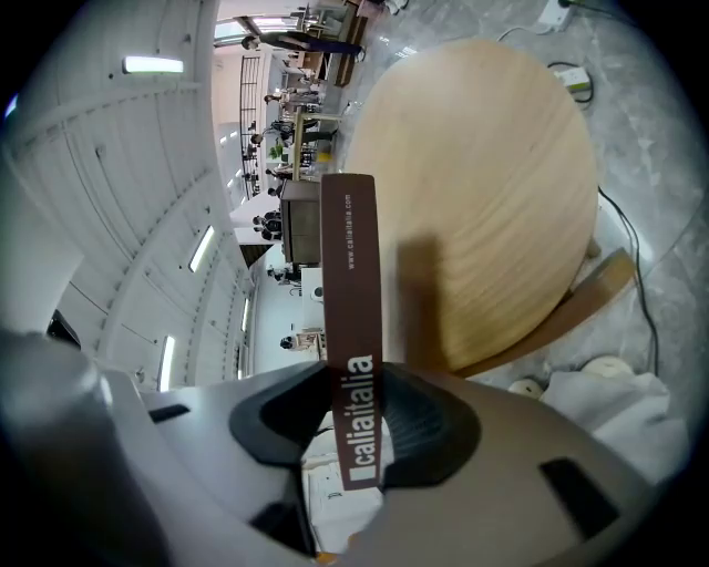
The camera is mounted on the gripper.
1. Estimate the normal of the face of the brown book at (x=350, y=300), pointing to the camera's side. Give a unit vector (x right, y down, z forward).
x=0.12, y=-0.01, z=-0.99
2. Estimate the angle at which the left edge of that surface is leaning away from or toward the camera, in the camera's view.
Toward by 6°.
